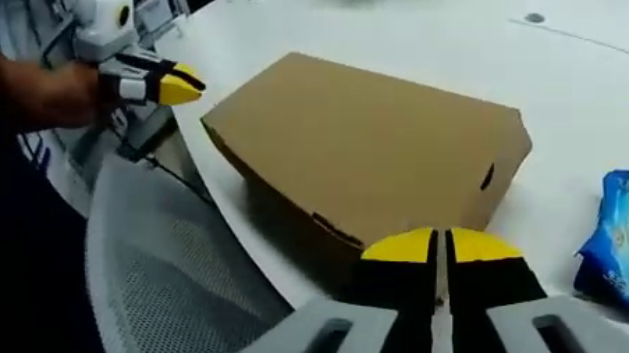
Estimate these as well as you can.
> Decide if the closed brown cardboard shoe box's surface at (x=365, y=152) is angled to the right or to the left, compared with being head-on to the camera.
left
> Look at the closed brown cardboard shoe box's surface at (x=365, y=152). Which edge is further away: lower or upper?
upper
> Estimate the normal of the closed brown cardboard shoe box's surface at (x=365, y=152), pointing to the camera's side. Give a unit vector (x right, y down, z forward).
(-0.36, -0.59, -0.72)
